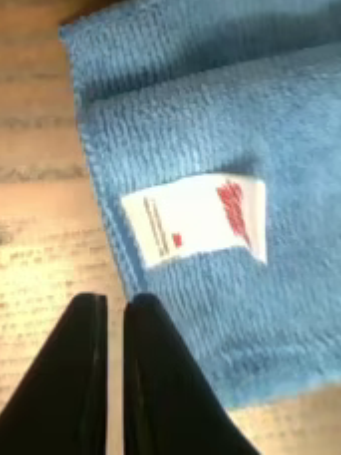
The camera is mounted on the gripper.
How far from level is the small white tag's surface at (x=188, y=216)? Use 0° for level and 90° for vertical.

7 degrees

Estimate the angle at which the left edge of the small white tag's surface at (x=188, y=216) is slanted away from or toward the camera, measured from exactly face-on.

2 degrees toward

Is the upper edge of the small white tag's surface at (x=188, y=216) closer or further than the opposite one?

closer

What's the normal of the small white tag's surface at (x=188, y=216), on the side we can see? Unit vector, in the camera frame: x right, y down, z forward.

x=0.00, y=0.50, z=-0.87

